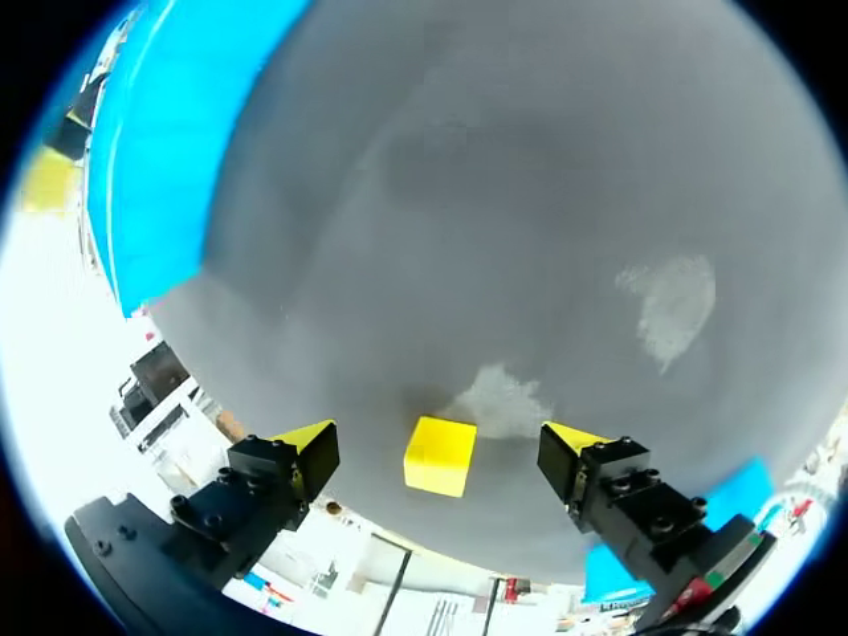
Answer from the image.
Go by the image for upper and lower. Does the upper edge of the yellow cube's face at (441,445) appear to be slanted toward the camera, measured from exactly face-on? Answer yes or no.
no
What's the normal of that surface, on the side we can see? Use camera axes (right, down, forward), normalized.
(0.04, -0.85, -0.53)
